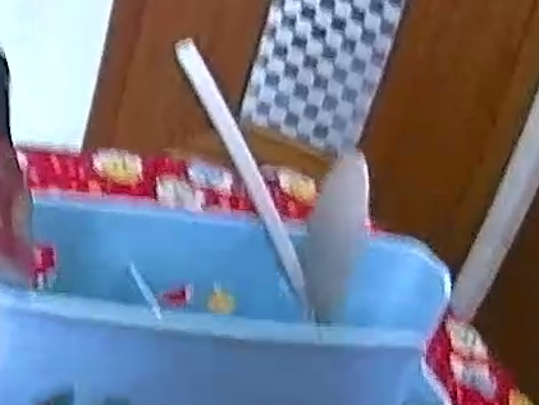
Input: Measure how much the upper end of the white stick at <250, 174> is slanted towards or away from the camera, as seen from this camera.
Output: towards by 6°
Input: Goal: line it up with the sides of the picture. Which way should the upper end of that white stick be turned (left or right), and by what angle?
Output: turn it right by 25°
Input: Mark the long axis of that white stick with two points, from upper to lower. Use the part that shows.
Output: <181, 41> and <310, 312>
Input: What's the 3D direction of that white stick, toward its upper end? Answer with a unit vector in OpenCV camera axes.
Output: (-0.41, -0.90, -0.14)
